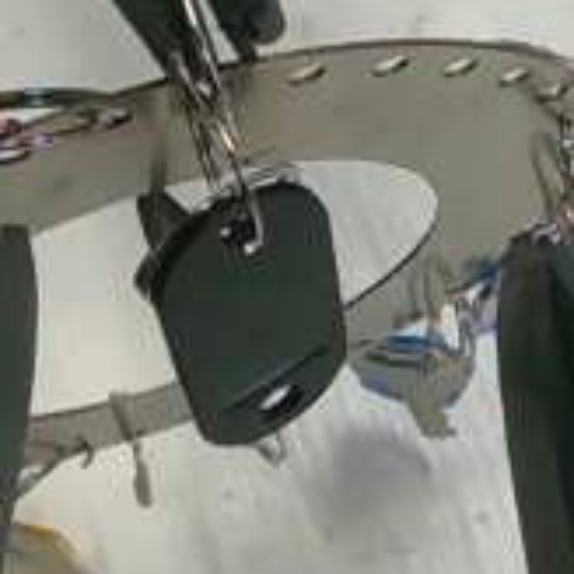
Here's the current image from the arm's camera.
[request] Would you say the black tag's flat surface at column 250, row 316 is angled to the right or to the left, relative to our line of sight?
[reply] right
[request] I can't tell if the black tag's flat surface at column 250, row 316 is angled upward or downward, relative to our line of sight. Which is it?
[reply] down
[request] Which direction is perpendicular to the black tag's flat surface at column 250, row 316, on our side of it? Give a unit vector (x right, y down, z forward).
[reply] (0.47, 0.58, -0.67)
